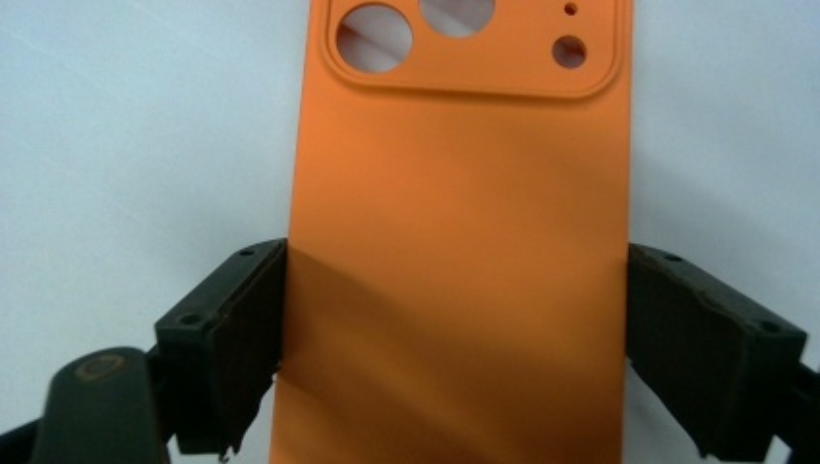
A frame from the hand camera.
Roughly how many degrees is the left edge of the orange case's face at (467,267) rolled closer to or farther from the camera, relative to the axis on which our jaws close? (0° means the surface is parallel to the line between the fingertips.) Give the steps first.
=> Normal (right, down, forward): [-0.02, -0.05, -1.00]
Line between the fingertips: [1.00, 0.01, 0.01]
Result: 1° farther
